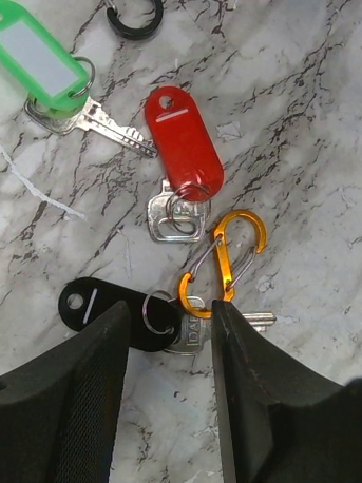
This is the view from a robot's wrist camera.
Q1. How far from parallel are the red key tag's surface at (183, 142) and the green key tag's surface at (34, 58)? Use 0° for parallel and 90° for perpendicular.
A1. 11 degrees

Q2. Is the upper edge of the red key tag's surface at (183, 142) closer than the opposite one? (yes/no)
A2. No

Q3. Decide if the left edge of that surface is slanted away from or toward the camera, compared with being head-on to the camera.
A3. Toward

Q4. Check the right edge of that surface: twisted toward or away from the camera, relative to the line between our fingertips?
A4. Away

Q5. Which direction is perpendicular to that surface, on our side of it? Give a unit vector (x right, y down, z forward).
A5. (0.16, -0.09, -0.98)

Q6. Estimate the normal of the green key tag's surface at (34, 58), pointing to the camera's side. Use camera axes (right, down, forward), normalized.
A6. (0.30, -0.22, -0.93)

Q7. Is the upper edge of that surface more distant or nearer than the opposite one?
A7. More distant

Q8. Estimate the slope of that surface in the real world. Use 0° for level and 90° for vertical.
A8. 12 degrees

